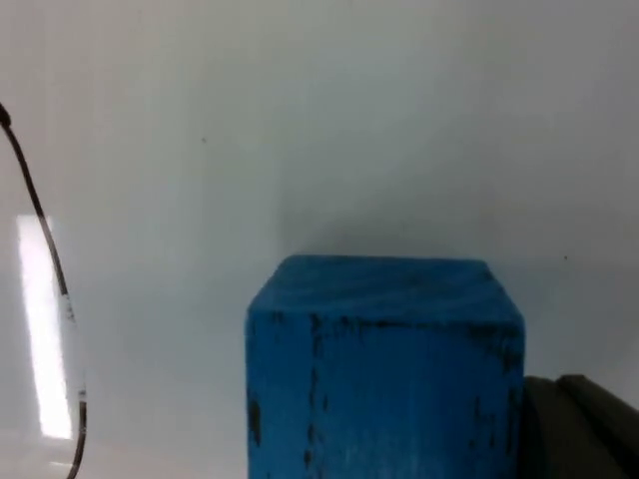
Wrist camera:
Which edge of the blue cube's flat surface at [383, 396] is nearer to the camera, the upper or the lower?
Upper

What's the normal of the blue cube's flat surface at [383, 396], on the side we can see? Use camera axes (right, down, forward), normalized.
x=-0.15, y=0.09, z=-0.98

